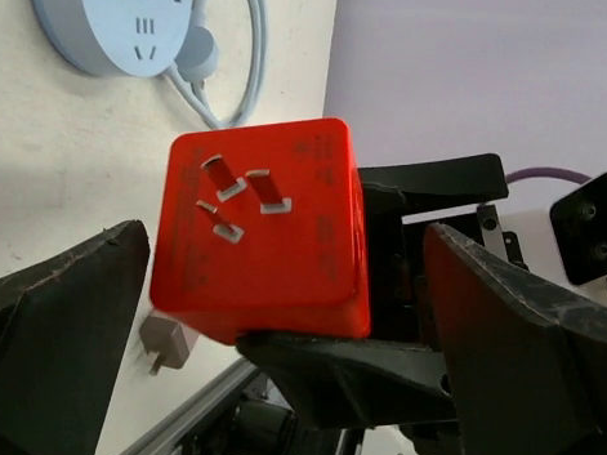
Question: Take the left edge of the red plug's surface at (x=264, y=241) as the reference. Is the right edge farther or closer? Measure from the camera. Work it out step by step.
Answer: Normal (right, down, forward): x=-0.16, y=-0.37, z=-0.91
Result: closer

